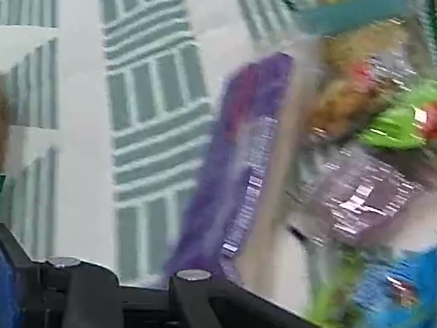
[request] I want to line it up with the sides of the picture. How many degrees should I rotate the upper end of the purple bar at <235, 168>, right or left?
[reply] turn it left by 17°
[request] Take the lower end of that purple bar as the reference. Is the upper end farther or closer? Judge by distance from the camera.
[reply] farther
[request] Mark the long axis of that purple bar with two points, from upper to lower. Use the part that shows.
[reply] <266, 48> and <194, 286>
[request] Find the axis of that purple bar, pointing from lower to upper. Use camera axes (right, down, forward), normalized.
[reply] [0.27, -0.85, 0.44]
